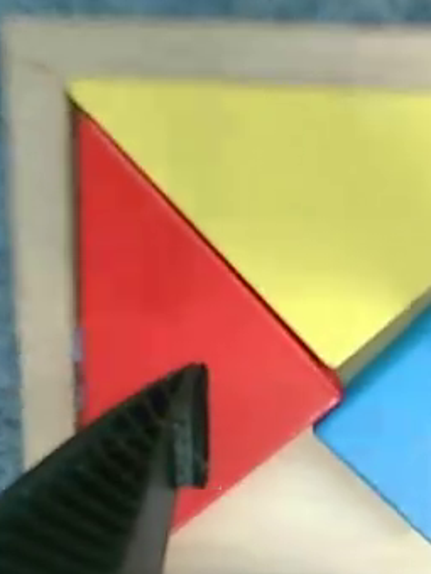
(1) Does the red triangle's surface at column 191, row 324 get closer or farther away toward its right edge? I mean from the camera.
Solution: Closer
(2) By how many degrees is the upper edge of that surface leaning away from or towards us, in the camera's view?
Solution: 18 degrees towards
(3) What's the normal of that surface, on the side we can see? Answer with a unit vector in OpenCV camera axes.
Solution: [-0.15, 0.26, -0.95]
